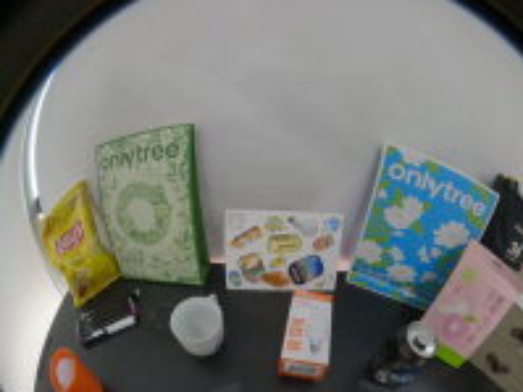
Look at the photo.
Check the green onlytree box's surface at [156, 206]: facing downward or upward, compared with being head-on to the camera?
Down

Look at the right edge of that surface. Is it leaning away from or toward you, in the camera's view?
Toward

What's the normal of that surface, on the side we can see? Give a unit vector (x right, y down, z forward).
[-0.10, 0.30, -0.95]

